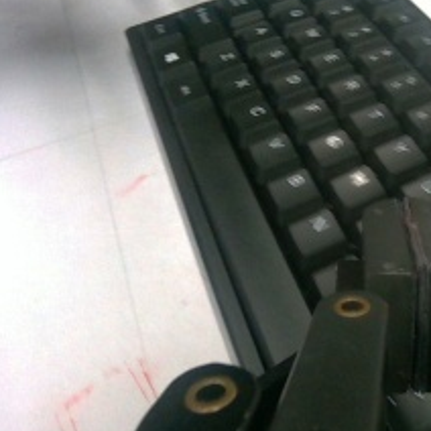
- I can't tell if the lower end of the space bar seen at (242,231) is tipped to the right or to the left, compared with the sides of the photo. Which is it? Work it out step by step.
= Ends: lower (294,355); upper (189,103)
Result: To the right
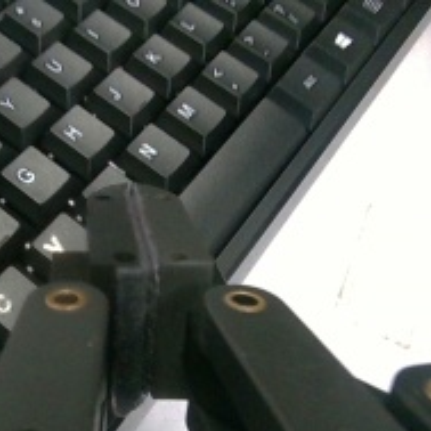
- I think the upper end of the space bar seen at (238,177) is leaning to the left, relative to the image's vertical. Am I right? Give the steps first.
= Ends: upper (287,109); lower (193,239)
Result: No
